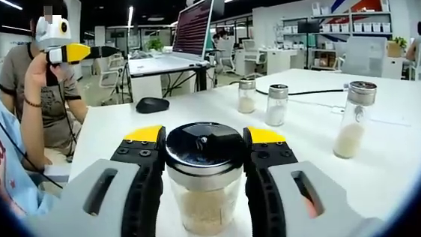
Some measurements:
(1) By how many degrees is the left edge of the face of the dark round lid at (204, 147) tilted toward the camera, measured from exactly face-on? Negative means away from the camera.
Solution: 1
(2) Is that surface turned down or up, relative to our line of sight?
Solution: up
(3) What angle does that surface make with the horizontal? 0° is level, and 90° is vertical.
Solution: 7°
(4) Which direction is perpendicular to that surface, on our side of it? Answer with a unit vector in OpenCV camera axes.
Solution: [0.02, -0.84, -0.54]
